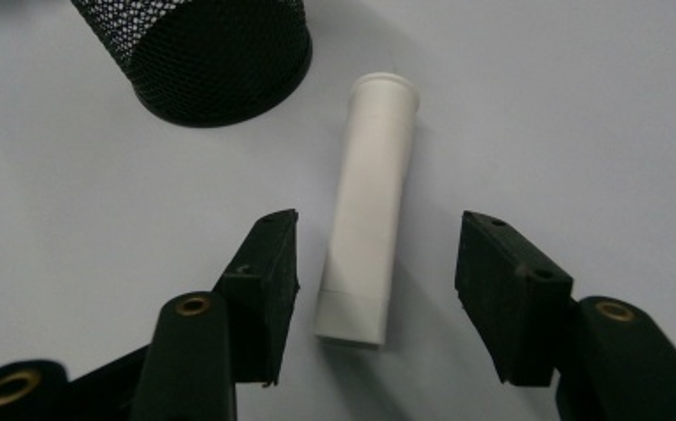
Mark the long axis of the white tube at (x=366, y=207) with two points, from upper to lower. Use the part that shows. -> (x=387, y=73) and (x=345, y=340)
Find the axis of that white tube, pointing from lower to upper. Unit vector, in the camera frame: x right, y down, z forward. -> (0.17, -0.89, 0.41)
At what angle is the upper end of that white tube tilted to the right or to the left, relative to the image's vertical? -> right by 9°
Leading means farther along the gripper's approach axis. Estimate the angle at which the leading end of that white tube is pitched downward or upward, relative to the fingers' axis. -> up by 47°
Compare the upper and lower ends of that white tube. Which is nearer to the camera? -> lower
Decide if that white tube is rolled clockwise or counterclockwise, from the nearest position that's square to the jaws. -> CW
